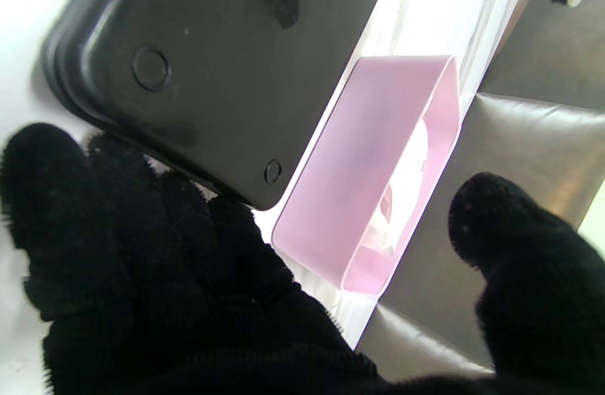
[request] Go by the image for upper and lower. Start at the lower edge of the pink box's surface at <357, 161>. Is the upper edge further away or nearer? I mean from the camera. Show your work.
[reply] Normal (right, down, forward): [-0.46, -0.27, -0.84]
Result: further away
